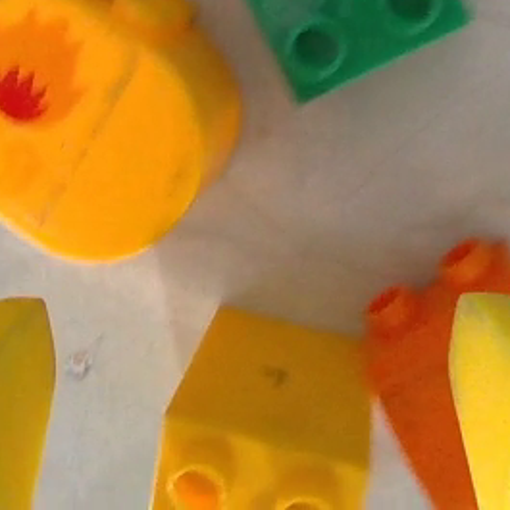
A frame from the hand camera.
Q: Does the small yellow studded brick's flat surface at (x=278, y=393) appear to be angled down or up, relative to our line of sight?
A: up
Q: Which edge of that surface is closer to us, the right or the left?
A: left
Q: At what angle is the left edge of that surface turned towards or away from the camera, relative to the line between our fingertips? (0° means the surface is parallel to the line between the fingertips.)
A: 8 degrees towards
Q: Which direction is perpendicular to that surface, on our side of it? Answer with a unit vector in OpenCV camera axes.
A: [0.14, -0.91, -0.40]
